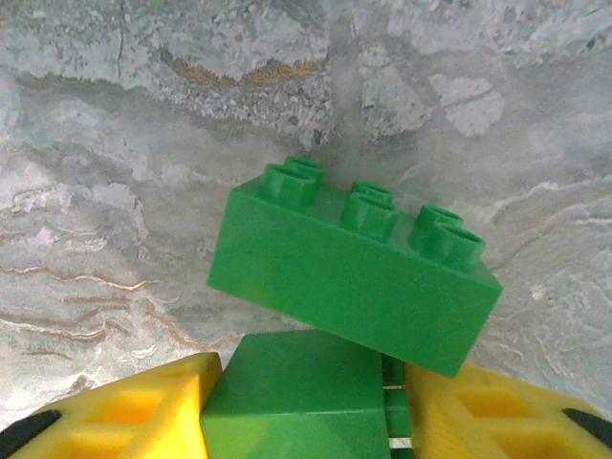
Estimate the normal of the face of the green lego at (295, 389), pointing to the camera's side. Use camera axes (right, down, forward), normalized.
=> (-0.13, -0.97, -0.22)
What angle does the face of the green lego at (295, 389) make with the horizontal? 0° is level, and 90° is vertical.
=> 88°
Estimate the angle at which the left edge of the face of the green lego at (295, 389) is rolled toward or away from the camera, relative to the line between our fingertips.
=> 6° away from the camera
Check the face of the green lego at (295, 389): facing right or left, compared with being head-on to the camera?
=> Left
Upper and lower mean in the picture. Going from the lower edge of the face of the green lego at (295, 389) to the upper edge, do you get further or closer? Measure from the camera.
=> Further
